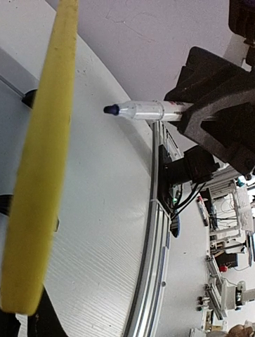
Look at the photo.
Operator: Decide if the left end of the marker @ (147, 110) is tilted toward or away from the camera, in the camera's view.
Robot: toward
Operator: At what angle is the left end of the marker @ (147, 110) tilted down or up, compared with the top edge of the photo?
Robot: 1 degree up
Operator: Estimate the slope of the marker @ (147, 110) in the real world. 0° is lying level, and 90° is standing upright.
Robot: 19 degrees
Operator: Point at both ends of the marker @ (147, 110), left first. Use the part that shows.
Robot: (103, 110) and (192, 112)
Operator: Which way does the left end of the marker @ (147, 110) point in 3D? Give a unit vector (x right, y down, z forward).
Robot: x=-0.70, y=0.14, z=-0.70
